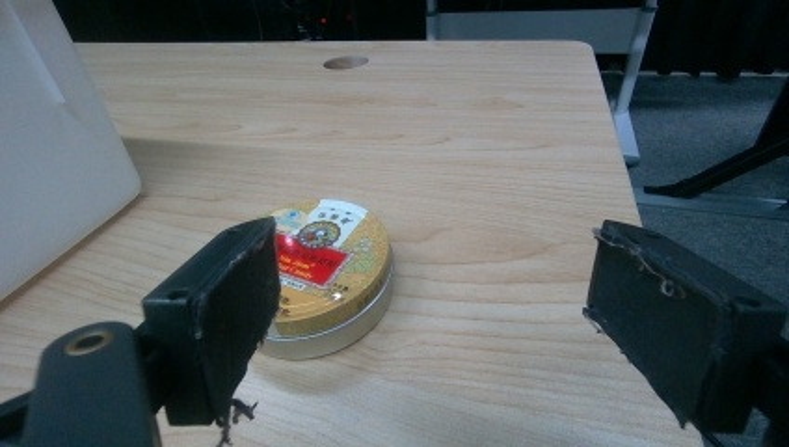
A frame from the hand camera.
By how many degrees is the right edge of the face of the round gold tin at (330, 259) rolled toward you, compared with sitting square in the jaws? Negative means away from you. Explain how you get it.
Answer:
Normal (right, down, forward): (-0.07, -0.78, -0.63)
Line between the fingertips: (1.00, 0.01, 0.01)
Result: 4
